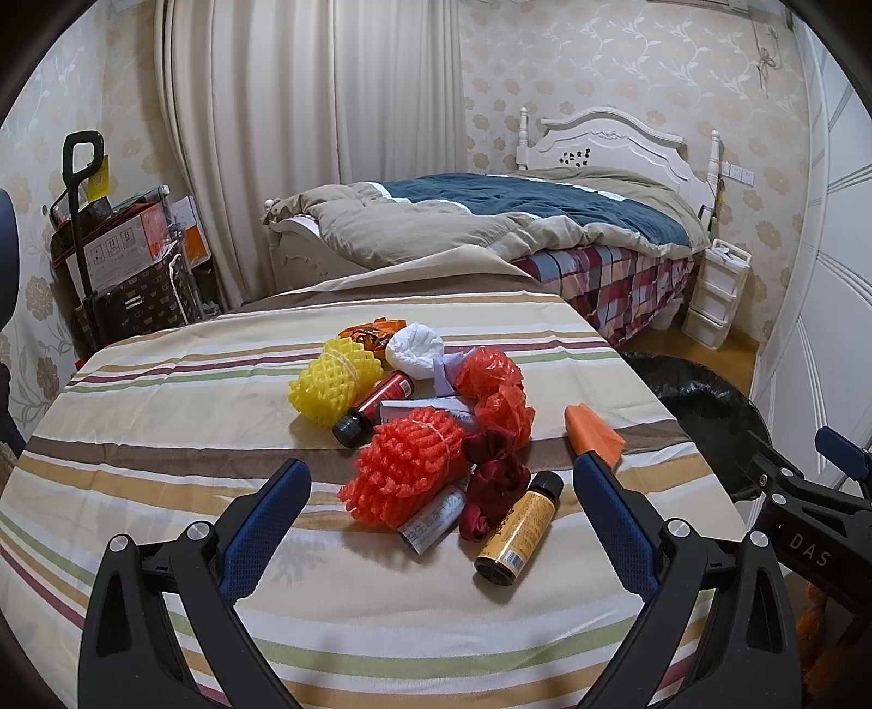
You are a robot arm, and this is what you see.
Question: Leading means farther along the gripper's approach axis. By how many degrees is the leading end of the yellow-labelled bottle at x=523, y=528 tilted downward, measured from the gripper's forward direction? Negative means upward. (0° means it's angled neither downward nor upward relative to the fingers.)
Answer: -19

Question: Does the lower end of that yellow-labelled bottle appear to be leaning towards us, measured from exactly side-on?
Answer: yes

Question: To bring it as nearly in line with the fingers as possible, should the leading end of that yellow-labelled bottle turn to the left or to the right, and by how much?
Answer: turn it 37 degrees left

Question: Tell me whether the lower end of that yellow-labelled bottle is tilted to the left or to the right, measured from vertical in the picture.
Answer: left

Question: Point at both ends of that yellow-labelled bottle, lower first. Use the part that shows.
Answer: x=489, y=581 and x=554, y=473

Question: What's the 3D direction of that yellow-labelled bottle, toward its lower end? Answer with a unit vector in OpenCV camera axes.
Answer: [-0.58, 0.42, -0.69]

